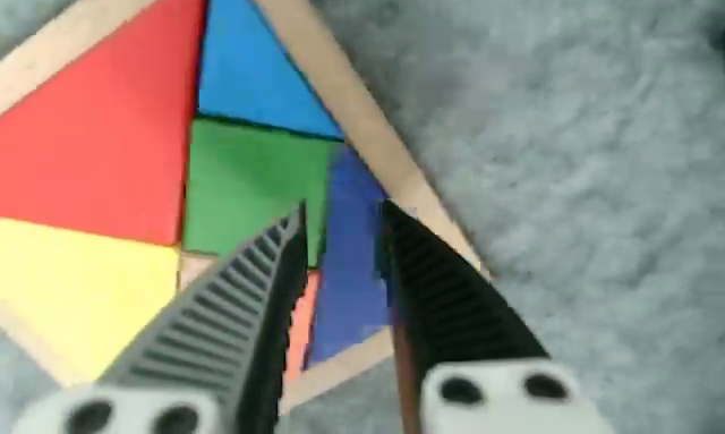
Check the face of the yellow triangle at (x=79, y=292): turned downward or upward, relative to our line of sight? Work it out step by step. Normal (right, down, forward): [-0.01, 0.48, -0.88]
Result: downward
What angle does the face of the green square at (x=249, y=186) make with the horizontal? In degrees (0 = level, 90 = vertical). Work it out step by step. Normal (right, down, forward): [0.00, 0.46, -0.89]
Up: [-0.01, 0.45, -0.90]
Result: 1 degree
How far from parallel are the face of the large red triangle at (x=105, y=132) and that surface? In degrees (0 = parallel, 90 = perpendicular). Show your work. Normal (right, down, forward): [0.00, 0.47, -0.88]
Other normal: [0.00, 0.46, -0.89]
Result: 0 degrees
